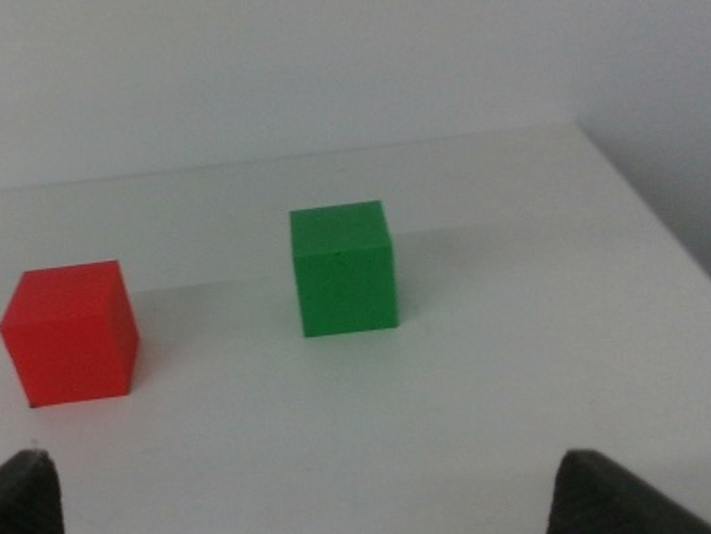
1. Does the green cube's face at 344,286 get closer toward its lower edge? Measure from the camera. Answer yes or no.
no
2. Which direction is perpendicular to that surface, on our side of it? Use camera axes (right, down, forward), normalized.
[0.09, 0.56, -0.82]
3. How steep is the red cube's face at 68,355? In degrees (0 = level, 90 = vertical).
87°
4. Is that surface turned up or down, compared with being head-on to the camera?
down
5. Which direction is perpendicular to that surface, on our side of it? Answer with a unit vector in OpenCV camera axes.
[0.12, 0.48, -0.87]
